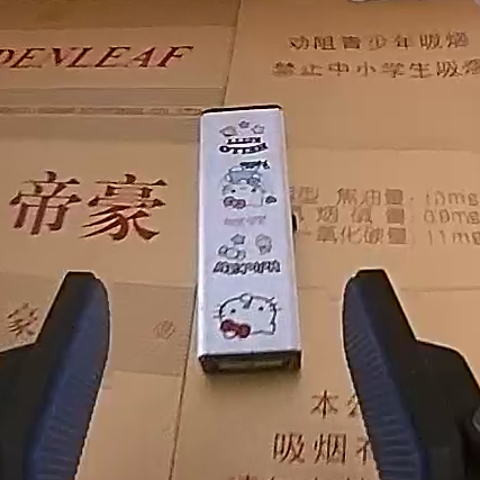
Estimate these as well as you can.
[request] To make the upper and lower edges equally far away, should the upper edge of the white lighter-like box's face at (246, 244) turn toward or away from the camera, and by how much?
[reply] turn it toward the camera by 30 deg
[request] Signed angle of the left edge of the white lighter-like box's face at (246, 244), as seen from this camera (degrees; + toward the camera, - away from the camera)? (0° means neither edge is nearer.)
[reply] -7
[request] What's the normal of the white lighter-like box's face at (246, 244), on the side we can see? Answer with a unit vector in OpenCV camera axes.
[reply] (-0.11, -0.50, -0.86)
